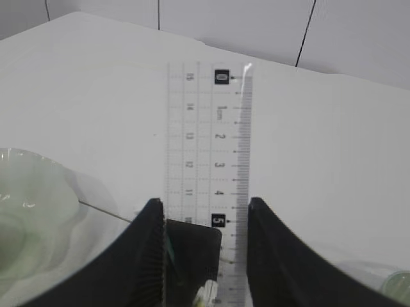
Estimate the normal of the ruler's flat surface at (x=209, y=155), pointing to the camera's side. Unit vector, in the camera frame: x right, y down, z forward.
x=0.16, y=0.04, z=-0.99
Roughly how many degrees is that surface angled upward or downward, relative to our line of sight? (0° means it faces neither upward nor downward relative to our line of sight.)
Down by 3 deg
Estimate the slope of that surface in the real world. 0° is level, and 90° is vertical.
50 deg
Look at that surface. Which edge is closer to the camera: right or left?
Left
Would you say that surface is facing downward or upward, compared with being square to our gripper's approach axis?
Up
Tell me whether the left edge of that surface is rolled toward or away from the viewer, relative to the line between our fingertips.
Toward
